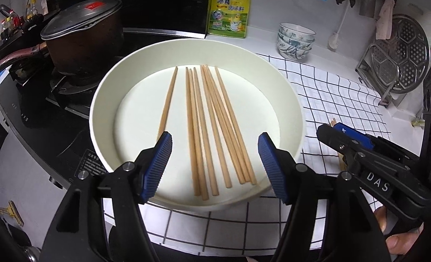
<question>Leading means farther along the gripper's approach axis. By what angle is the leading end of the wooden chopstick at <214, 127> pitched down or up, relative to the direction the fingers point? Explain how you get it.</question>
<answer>Ends: upper <201, 65>; lower <228, 188>
Axis, lower to upper (right, down, forward): [-0.19, -0.84, 0.50]
Fingers: [-0.01, -0.48, 0.88]
Result: 30 deg up.</answer>
